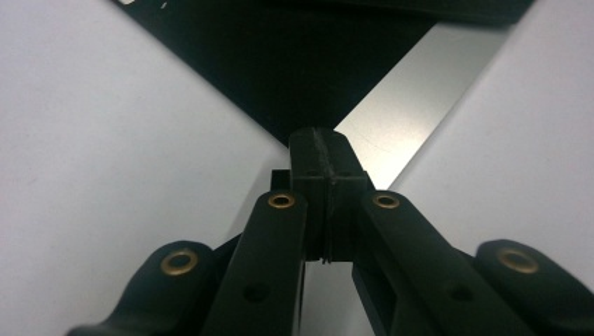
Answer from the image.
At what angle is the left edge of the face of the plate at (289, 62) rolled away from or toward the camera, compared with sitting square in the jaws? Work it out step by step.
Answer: Normal (right, down, forward): x=0.09, y=-0.37, z=-0.92
Line between the fingertips: x=1.00, y=0.00, z=0.00
Result: 5 degrees toward the camera
